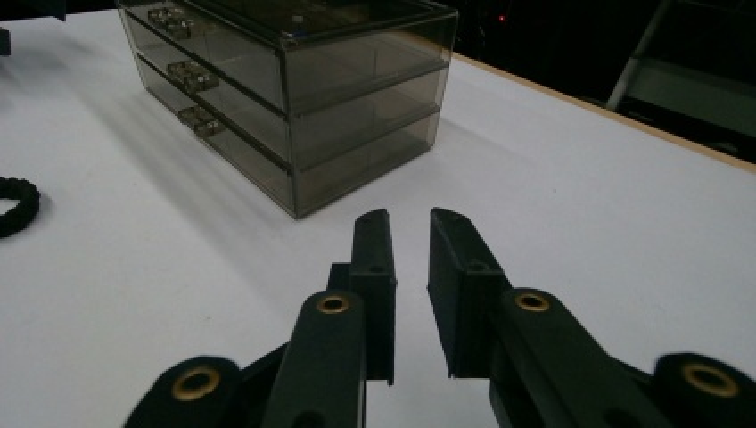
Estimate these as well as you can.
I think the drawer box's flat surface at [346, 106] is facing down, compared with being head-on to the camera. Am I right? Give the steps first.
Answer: Normal (right, down, forward): x=0.71, y=0.50, z=-0.50
Result: Yes.
